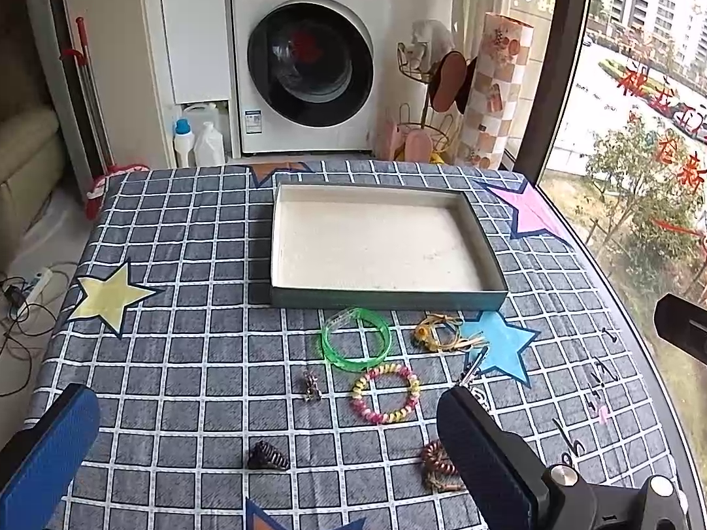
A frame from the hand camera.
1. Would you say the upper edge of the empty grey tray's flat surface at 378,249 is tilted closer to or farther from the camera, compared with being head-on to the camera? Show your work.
Normal (right, down, forward): (0.12, -0.71, -0.70)
Result: farther
